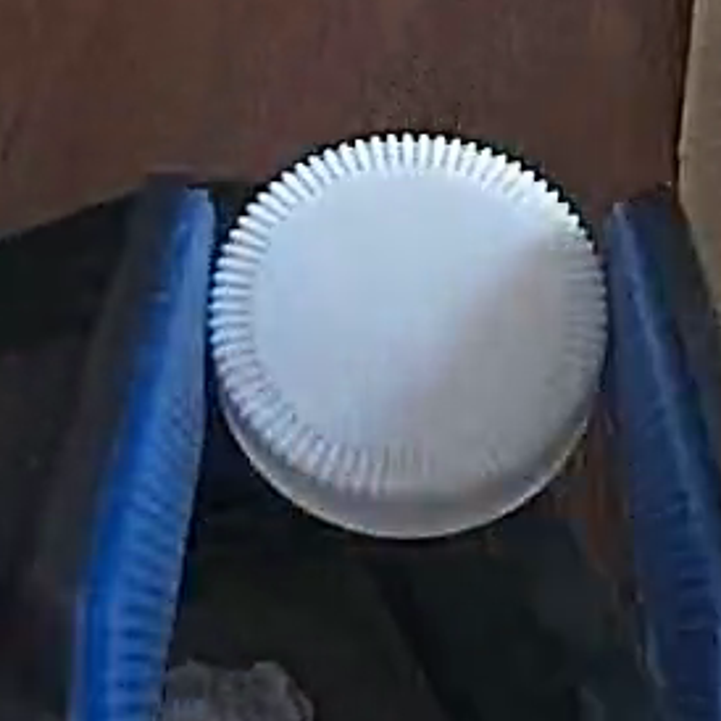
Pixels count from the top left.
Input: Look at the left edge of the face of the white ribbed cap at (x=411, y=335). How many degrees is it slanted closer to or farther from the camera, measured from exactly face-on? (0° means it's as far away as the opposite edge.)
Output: closer by 4 degrees
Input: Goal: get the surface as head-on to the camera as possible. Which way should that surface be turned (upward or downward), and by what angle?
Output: turn it down by 18 degrees
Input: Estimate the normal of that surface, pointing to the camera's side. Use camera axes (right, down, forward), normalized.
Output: x=0.04, y=-0.29, z=-0.96
